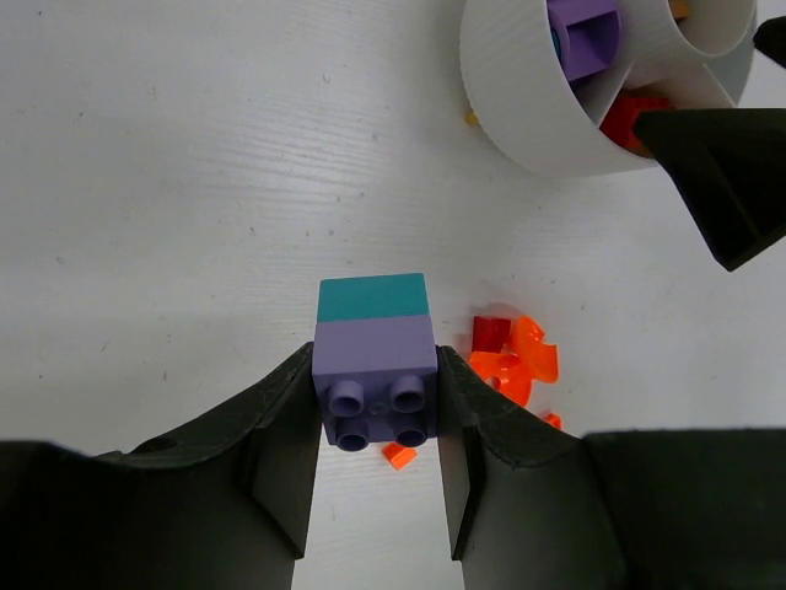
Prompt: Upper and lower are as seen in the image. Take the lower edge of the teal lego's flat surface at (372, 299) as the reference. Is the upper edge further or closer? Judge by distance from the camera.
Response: Further.

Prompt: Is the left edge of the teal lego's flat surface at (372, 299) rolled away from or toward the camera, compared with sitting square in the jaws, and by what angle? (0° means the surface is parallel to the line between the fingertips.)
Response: 4° away.

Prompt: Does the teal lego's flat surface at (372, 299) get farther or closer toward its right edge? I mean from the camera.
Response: Closer.

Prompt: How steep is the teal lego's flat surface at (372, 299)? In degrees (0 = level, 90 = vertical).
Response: 59°.

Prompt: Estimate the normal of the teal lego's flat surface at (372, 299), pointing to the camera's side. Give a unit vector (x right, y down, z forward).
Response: [-0.09, -0.74, -0.66]

